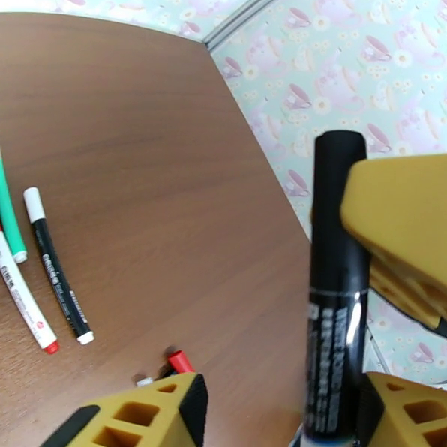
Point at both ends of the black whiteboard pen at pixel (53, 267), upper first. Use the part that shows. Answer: (29, 188) and (87, 343)
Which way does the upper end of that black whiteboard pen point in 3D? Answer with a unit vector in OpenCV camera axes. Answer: x=-0.45, y=-0.89, z=0.10
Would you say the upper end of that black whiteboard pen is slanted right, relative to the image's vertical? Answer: no
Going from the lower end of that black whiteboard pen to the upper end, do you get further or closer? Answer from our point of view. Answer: further
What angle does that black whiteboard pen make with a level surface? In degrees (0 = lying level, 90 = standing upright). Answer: 0°
